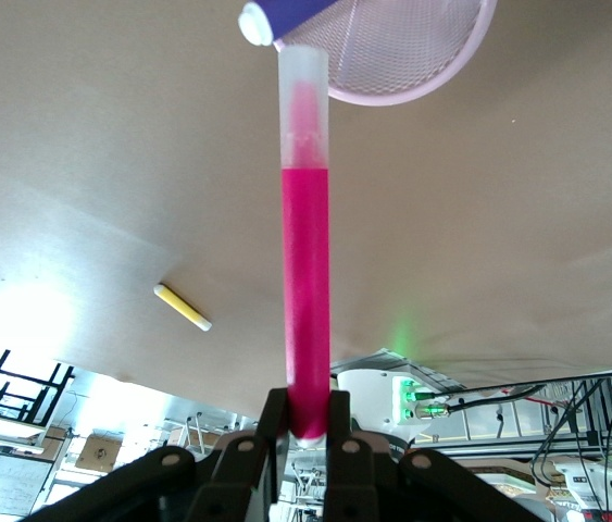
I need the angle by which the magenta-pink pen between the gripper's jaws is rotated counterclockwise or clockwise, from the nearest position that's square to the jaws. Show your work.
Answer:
Ends: lower [310, 445]; upper [303, 46]
Axis, upper to lower (right, down, forward): (0.02, 0.98, 0.19)
Fingers: (0.07, -0.11, 0.99)
Result: 0 deg
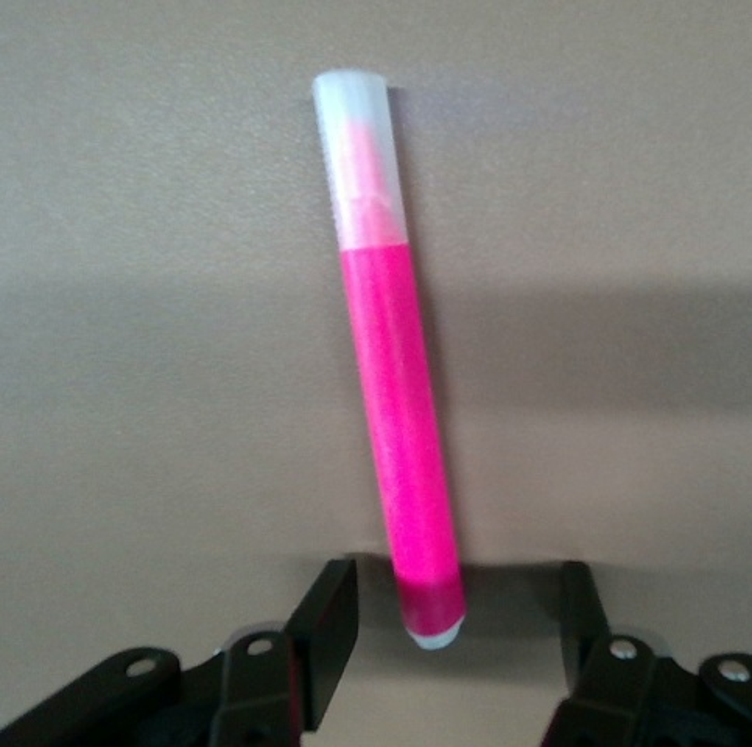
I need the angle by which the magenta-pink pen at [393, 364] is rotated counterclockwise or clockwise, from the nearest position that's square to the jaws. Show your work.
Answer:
Ends: lower [436, 648]; upper [349, 69]
Axis, upper to lower (right, down, forward): (0.15, 0.98, 0.11)
Fingers: (0.19, -0.11, 0.97)
Result: 6 deg counterclockwise
